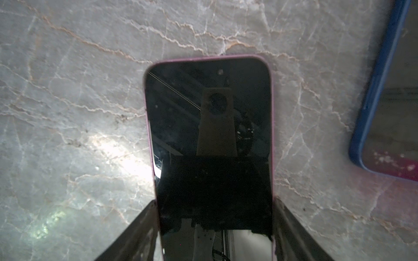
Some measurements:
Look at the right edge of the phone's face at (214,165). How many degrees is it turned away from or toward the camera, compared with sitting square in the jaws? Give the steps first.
Normal (right, down, forward): (-0.06, 0.12, -0.99)
Line between the fingertips: (1.00, 0.00, -0.03)
Result: 2° toward
